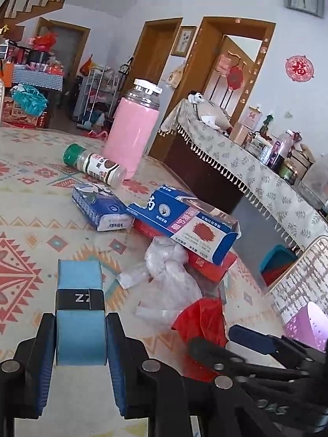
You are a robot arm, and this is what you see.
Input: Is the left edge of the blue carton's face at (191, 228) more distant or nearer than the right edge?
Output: more distant
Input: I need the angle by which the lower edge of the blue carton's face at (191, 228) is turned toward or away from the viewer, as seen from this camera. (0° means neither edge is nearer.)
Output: 17 degrees away from the viewer
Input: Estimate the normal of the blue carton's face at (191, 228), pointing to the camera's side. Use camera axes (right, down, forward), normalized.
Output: [-0.51, 0.23, -0.83]
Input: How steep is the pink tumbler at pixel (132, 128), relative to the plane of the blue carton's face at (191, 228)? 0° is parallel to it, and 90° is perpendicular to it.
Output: 4 degrees
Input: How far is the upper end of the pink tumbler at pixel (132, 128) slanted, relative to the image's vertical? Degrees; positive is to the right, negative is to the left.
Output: 20
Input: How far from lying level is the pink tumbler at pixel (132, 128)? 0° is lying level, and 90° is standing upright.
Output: 88 degrees
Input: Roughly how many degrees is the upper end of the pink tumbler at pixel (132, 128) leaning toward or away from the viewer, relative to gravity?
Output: 2 degrees away from the viewer
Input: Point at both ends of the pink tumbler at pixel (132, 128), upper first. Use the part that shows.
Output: (149, 81) and (114, 174)
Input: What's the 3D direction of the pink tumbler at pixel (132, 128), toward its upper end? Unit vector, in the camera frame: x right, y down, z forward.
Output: [0.45, -0.80, -0.40]
